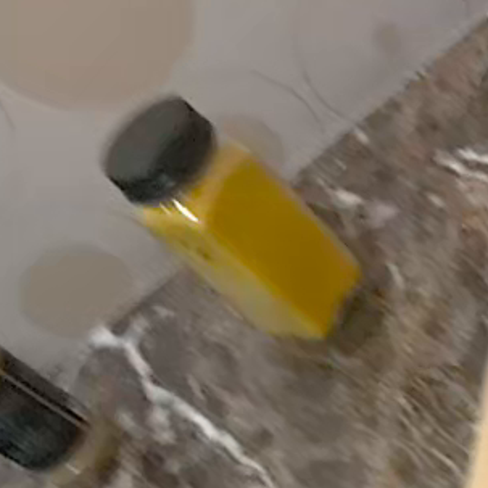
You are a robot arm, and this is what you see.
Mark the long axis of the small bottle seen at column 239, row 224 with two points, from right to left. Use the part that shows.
column 342, row 317 and column 125, row 121
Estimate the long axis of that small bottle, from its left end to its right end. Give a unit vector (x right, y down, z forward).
(0.66, 0.59, 0.47)
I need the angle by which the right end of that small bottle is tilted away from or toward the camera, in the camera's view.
away by 28 deg
